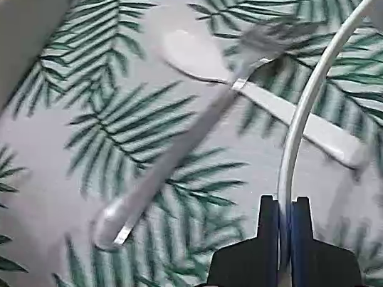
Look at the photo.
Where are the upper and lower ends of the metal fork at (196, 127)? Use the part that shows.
(296, 7) and (100, 249)
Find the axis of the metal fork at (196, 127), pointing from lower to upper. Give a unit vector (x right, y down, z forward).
[0.60, -0.75, 0.29]
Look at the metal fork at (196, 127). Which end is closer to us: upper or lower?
lower
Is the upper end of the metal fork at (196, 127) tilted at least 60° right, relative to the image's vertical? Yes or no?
no
